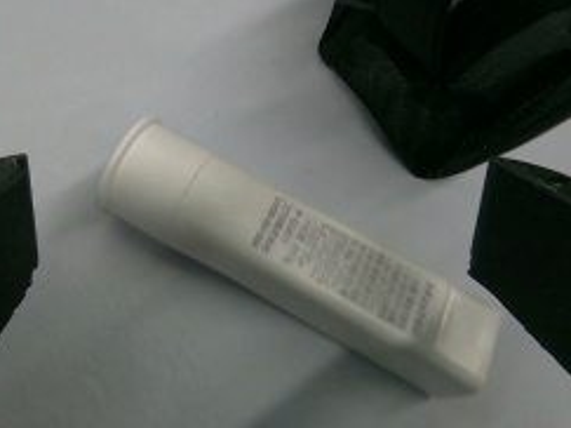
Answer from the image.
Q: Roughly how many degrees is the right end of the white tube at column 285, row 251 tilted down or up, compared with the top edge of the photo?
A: down by 30°
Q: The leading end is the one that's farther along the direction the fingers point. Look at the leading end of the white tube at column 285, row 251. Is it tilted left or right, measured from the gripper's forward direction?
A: left
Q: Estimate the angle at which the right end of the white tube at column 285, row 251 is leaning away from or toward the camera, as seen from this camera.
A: away by 4°
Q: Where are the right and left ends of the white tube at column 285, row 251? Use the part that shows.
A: column 490, row 370 and column 113, row 151
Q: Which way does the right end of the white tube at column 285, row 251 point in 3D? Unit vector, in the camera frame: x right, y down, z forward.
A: x=0.87, y=0.49, z=0.03
